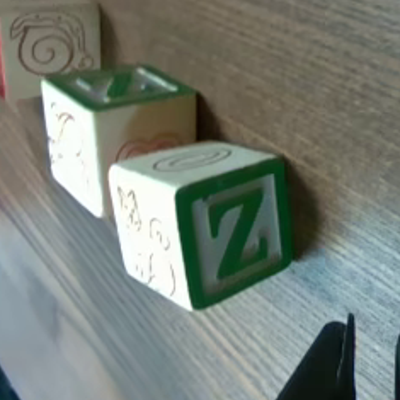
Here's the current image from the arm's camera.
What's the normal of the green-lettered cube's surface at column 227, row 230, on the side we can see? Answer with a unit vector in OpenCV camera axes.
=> [0.50, 0.22, -0.84]
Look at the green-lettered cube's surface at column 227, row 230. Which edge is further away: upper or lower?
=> The lower edge.
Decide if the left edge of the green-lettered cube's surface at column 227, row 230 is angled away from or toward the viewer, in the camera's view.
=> Toward the viewer.
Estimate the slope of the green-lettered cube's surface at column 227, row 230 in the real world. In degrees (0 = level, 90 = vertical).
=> 87 deg.
